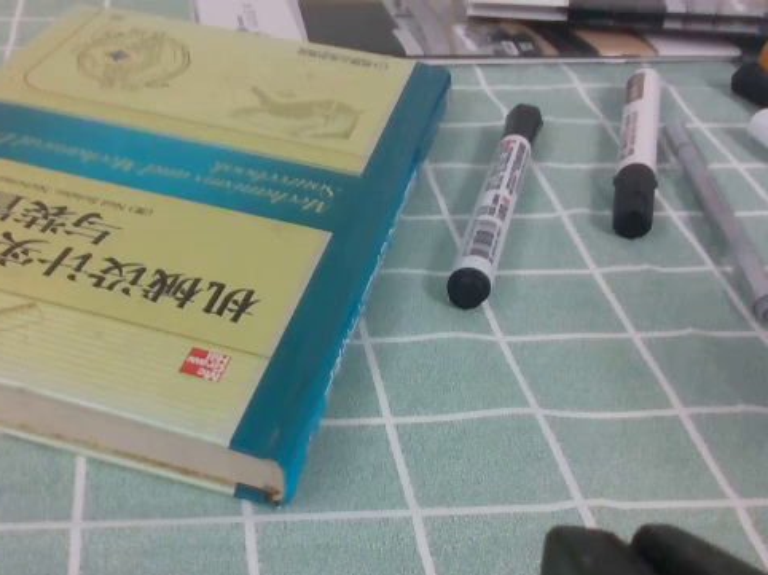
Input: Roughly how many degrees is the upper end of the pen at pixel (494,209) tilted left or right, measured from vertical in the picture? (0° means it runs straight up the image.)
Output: right by 18°
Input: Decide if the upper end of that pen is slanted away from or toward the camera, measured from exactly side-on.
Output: away from the camera
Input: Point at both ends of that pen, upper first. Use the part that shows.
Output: (529,105) and (461,308)
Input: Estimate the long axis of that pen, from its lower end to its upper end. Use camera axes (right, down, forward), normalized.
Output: (0.23, -0.53, 0.82)
